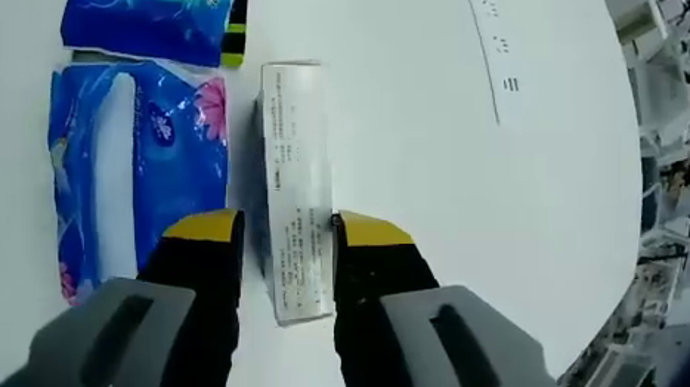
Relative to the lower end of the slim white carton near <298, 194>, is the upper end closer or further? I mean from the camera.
further
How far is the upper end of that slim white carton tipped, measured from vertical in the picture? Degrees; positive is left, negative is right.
4
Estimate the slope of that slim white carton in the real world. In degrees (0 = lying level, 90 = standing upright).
11°
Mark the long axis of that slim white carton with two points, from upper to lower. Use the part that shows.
<289, 61> and <308, 324>
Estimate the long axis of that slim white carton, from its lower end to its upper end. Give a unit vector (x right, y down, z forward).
[-0.12, -0.99, 0.11]
